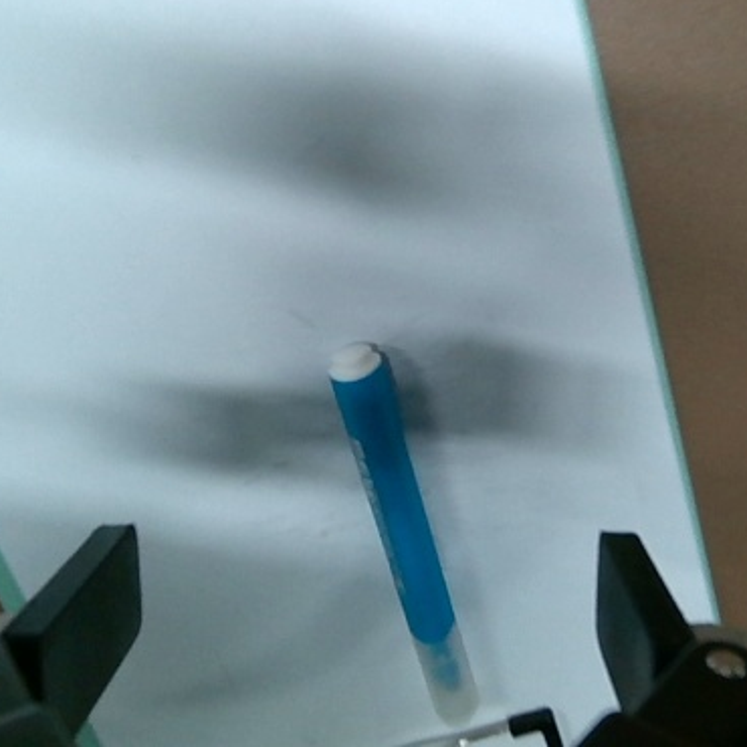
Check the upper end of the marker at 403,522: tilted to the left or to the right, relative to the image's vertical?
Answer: to the left
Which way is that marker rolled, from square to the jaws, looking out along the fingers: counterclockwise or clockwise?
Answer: counterclockwise
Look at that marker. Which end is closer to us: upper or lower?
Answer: the upper end
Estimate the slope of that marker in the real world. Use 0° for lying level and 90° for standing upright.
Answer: 4 degrees
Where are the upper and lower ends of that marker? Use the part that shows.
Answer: 349,346 and 464,721
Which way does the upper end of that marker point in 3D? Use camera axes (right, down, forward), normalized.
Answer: [-0.26, -0.86, -0.44]
